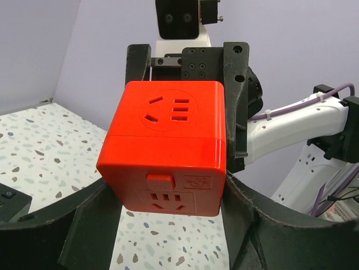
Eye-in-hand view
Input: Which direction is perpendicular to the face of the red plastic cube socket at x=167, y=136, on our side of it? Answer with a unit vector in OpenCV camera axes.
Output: (-0.10, -0.58, -0.81)
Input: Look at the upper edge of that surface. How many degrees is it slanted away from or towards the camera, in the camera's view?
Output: Away from the camera by 35 deg
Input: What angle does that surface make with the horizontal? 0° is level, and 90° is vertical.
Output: 44 deg
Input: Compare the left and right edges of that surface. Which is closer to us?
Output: The right edge
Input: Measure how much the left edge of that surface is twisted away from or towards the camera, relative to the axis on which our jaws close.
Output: Away from the camera by 6 deg
